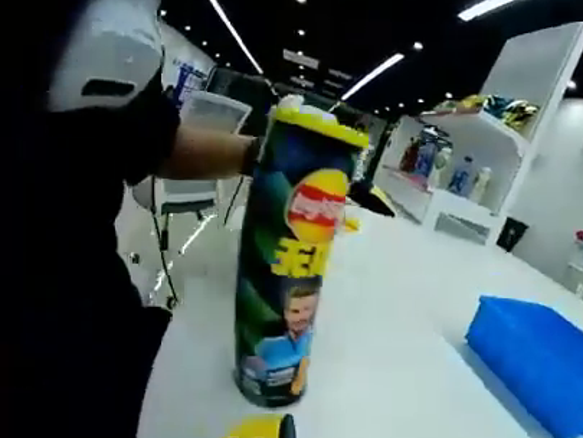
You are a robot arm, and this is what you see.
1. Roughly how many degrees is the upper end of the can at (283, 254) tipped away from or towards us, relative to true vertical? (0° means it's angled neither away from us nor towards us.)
0 degrees
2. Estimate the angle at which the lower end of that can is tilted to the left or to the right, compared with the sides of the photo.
Left by 10 degrees
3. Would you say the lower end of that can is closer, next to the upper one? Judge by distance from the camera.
No
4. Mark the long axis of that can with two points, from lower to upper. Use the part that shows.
(272, 407) and (327, 106)
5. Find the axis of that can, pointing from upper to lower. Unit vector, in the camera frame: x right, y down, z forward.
[-0.21, 0.94, 0.27]
